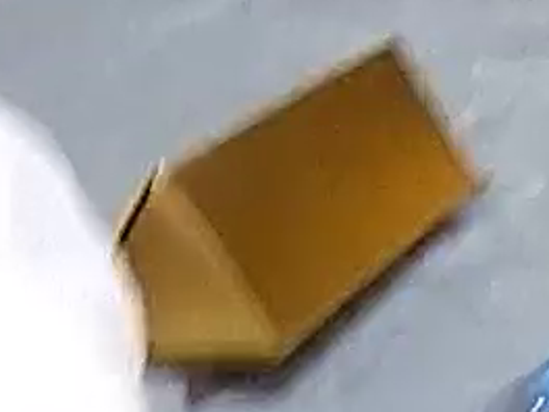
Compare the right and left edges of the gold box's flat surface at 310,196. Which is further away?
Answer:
Right.
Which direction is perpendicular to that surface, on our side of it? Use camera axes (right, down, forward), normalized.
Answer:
x=0.68, y=-0.32, z=-0.66
